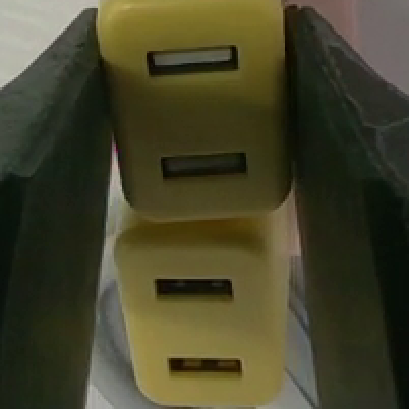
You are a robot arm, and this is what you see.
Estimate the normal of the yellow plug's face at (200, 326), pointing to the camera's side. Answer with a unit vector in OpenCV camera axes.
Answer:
[-0.04, 0.64, -0.77]
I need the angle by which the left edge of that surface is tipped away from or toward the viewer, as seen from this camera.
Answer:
3 degrees away
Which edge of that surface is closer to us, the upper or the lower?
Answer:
upper
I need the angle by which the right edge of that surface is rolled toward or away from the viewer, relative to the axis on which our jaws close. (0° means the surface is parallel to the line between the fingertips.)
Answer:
2 degrees toward
